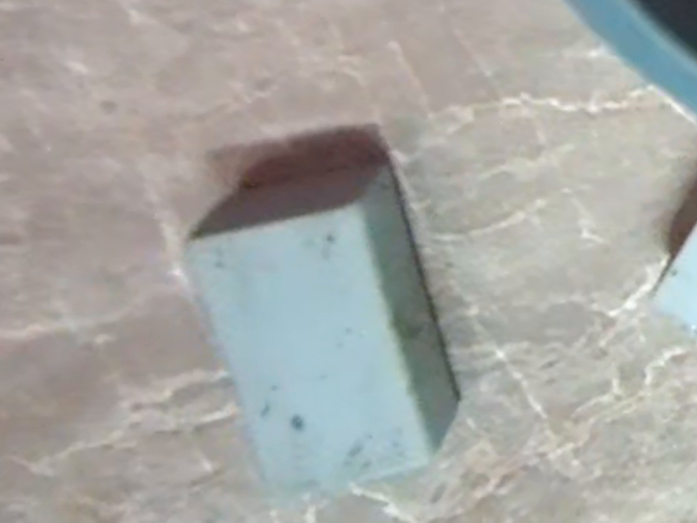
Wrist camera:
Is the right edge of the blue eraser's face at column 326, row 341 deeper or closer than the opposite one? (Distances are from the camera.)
closer

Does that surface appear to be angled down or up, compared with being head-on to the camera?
down

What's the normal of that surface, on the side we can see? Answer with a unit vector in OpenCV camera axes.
(-0.41, 0.59, -0.69)

